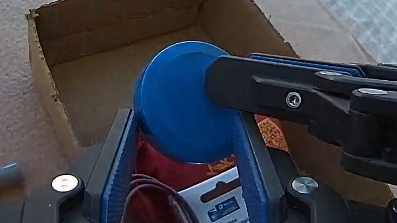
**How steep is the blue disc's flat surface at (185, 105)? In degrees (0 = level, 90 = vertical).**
21 deg.

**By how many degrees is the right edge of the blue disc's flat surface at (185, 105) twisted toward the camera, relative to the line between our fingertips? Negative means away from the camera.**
-4

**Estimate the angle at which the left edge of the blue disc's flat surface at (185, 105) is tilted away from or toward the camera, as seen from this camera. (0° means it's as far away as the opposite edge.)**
Toward by 5 deg.

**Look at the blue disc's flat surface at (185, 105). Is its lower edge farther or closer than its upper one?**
Closer.

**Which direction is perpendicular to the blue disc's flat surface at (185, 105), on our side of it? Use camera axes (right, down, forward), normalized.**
[0.12, -0.22, -0.97]

